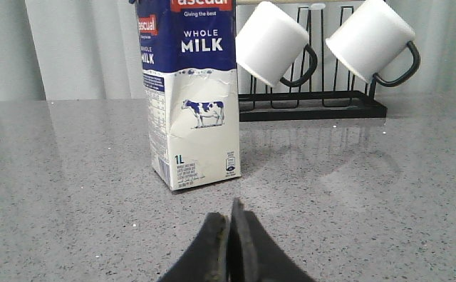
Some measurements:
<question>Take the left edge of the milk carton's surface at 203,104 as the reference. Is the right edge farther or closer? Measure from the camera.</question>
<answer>Farther.</answer>
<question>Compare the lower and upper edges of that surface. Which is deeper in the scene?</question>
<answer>The lower edge.</answer>
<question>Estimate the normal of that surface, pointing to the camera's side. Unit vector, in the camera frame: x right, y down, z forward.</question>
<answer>[0.36, 0.30, -0.89]</answer>
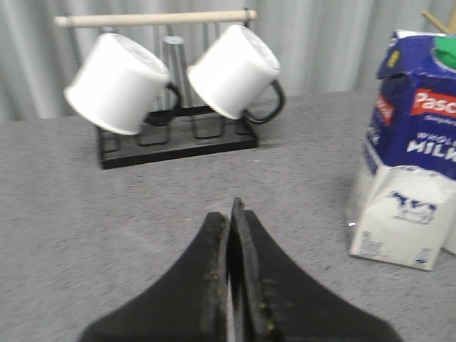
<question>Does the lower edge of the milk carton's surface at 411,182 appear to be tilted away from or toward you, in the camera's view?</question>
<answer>Away from me.</answer>
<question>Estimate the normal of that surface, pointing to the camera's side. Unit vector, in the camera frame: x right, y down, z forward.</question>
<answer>[-0.28, 0.55, -0.79]</answer>
